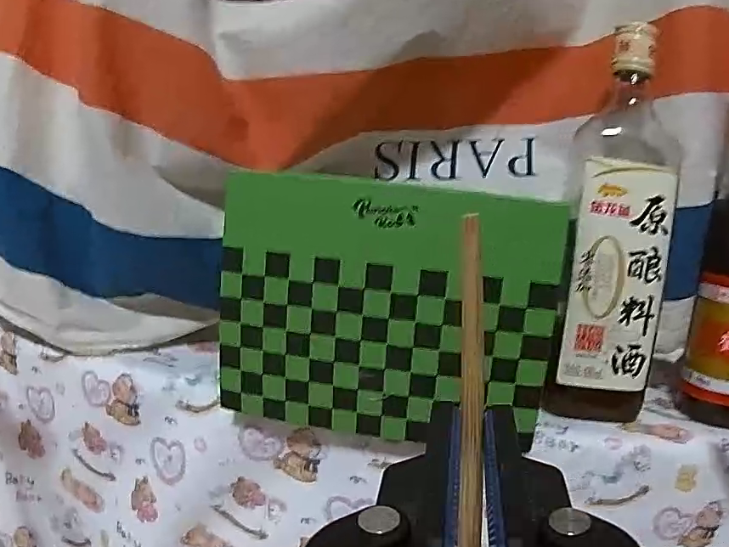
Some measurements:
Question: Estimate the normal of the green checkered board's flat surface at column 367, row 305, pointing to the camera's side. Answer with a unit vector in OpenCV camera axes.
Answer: x=-0.20, y=0.15, z=-0.97

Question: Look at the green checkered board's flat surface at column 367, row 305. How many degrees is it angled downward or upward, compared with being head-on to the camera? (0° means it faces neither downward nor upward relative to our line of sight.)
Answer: 12 degrees down

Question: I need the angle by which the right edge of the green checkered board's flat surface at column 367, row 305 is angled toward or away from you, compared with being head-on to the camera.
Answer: 11 degrees toward

